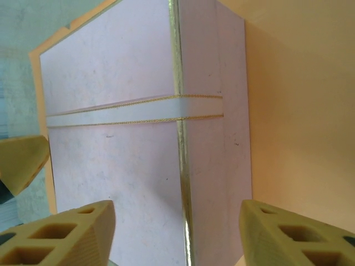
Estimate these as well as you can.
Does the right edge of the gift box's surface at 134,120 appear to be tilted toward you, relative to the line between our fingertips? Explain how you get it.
Normal (right, down, forward): x=-0.66, y=0.11, z=-0.75
Line between the fingertips: x=1.00, y=0.00, z=-0.01
Result: yes
